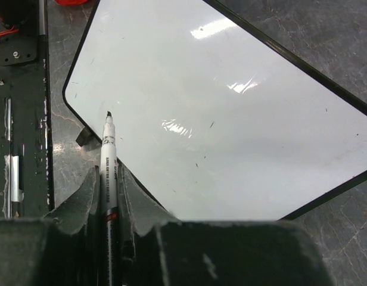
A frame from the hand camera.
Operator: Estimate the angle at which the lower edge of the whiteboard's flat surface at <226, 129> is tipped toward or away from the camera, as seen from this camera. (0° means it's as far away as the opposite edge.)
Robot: 17° away
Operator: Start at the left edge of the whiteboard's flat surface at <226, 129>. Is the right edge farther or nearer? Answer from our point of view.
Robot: Nearer
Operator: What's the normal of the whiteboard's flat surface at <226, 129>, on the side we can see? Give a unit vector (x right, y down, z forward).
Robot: x=-0.40, y=0.32, z=-0.86
